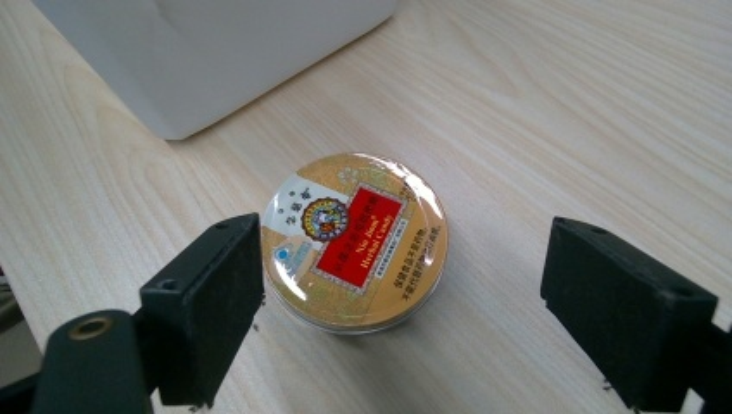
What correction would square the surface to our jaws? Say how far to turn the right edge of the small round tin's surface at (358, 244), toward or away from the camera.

turn it away from the camera by 2°

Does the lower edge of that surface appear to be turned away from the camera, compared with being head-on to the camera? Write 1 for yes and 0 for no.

0

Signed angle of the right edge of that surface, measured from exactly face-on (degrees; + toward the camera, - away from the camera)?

2

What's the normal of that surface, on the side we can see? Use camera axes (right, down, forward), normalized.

(-0.02, -0.46, -0.89)

